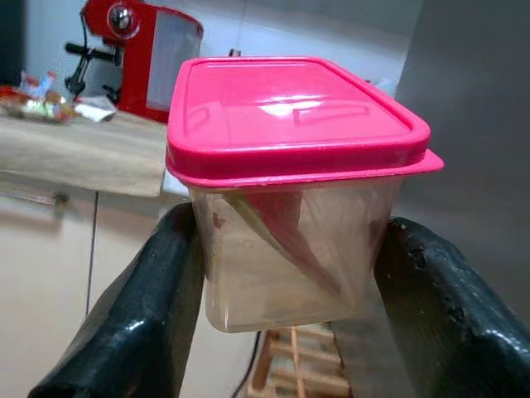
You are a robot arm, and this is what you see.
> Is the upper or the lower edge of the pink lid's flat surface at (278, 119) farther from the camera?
the upper edge
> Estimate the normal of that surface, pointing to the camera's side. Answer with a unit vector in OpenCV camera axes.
(0.03, -0.85, -0.53)
